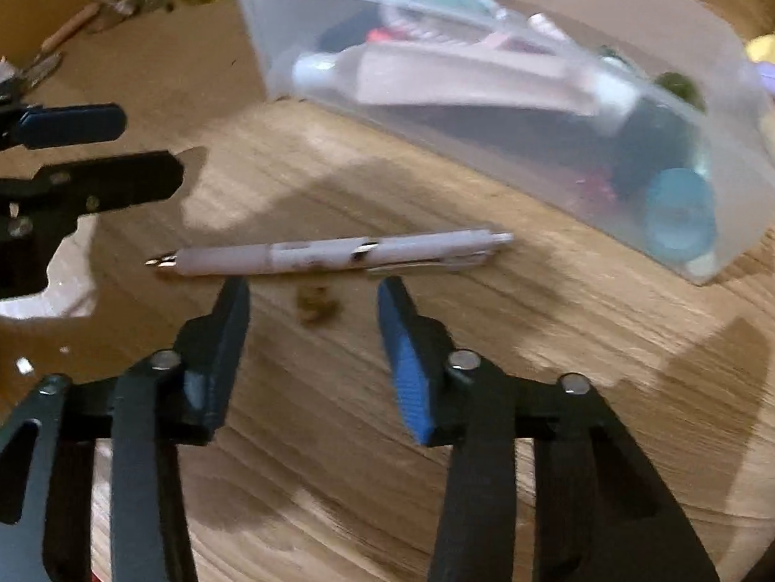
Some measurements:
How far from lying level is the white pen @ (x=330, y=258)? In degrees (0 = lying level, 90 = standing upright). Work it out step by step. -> Ends: right (x=514, y=244); left (x=145, y=261)
Axis, left to right (right, down, forward): x=0.99, y=-0.06, z=0.10
Up: x=0.04, y=-0.39, z=-0.92
Result: 2 degrees
